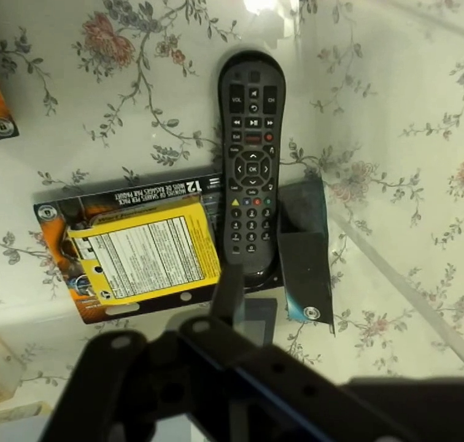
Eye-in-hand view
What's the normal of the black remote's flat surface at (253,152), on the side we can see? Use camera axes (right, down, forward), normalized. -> (0.15, 0.37, -0.92)
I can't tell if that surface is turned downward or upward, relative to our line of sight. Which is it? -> Down.
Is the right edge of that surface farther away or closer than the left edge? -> Farther away.
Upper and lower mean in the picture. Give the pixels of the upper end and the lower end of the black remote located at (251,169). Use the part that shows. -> (251,51) and (251,280)
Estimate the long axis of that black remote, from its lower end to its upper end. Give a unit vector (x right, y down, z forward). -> (-0.02, -0.93, -0.38)
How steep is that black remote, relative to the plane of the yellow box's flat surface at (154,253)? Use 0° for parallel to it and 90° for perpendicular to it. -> 10°.
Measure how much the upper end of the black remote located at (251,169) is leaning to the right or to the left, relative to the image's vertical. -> 0°.
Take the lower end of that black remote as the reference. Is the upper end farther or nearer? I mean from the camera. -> Nearer.
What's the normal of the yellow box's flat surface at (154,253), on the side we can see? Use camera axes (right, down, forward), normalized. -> (0.09, 0.52, -0.85)
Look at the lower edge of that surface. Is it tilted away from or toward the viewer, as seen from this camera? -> Away.
